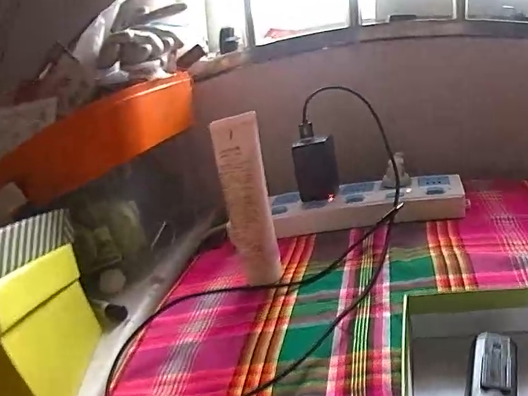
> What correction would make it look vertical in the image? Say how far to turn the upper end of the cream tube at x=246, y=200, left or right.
Turn it right by 11 degrees.
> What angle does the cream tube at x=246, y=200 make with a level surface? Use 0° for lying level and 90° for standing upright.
85 degrees.
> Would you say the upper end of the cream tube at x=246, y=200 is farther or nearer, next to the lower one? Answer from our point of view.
Nearer.
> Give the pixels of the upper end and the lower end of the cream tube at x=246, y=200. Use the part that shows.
x=233, y=115 and x=265, y=285
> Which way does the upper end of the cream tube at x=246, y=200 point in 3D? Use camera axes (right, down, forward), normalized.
(-0.21, -0.96, -0.21)
